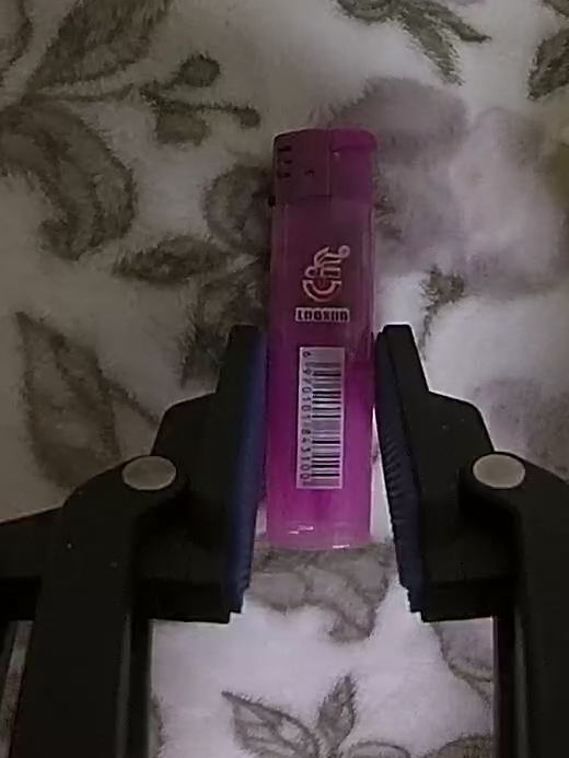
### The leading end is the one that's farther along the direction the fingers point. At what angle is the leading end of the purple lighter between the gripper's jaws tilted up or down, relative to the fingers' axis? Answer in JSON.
{"direction": "up", "degrees": 53}

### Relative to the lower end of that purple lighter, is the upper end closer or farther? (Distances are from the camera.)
Farther

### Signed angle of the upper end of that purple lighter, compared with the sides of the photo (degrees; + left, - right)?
-1

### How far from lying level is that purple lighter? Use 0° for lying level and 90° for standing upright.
8°

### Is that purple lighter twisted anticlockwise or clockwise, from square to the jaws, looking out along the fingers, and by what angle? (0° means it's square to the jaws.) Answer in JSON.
{"direction": "clockwise", "degrees": 2}

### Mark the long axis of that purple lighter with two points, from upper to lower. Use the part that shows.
(322, 127) and (312, 550)

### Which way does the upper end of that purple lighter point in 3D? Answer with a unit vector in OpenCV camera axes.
(0.03, -1.00, 0.07)

